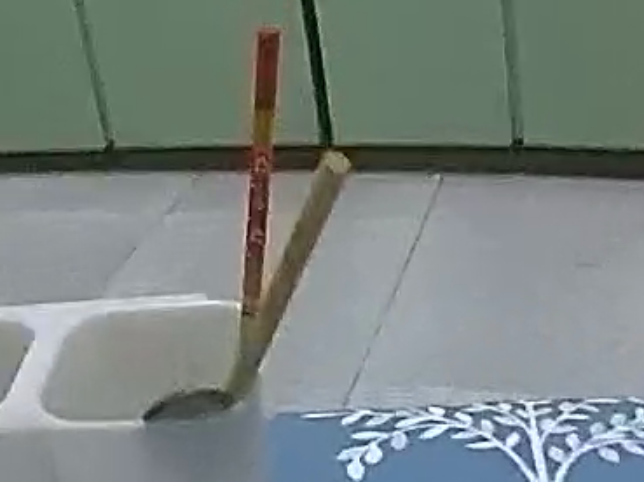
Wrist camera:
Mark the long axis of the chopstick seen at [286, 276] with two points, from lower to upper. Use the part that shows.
[229, 399] and [341, 153]
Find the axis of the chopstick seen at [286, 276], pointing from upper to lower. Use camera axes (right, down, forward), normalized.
(-0.34, 0.72, 0.60)
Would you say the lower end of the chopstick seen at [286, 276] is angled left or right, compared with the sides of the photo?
Left.
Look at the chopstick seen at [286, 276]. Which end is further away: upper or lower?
The lower end.
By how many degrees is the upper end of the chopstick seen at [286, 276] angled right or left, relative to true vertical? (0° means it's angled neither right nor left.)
Right by 25°.
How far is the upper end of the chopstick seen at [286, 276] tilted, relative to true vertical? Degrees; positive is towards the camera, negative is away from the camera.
16
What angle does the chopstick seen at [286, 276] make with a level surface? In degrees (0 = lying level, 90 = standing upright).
61°.
